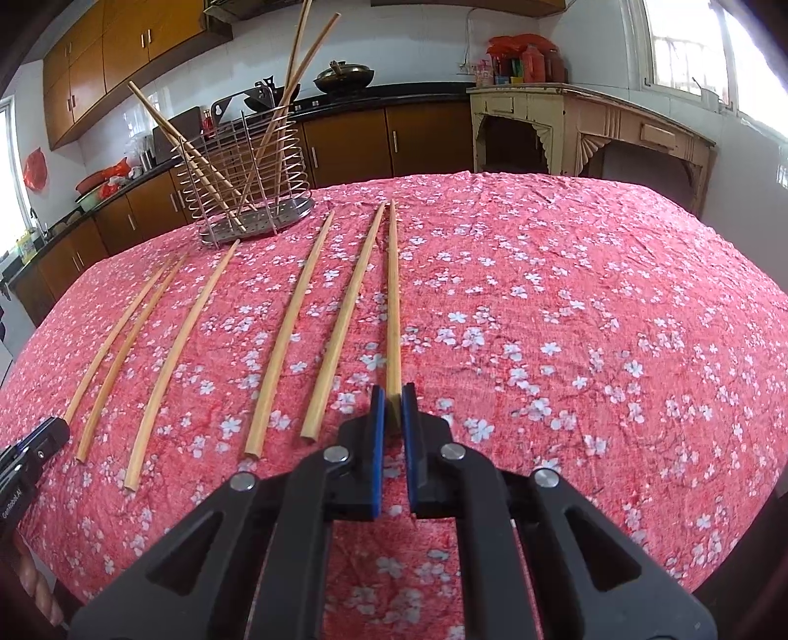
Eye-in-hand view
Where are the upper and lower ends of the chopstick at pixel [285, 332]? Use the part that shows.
[332, 211] and [251, 456]
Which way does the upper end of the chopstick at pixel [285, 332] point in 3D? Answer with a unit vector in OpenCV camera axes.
(-0.02, -0.66, 0.75)
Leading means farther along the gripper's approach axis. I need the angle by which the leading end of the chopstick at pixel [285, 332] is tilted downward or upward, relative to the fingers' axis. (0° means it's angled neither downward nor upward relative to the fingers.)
26° up.
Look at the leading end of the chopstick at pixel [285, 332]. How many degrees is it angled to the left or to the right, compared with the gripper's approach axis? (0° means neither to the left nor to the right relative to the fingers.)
1° left.
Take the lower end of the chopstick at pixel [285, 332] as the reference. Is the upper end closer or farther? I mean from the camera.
Farther.
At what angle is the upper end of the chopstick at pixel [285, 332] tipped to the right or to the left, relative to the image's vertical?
18° right.
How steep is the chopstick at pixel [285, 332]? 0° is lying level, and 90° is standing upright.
0°.
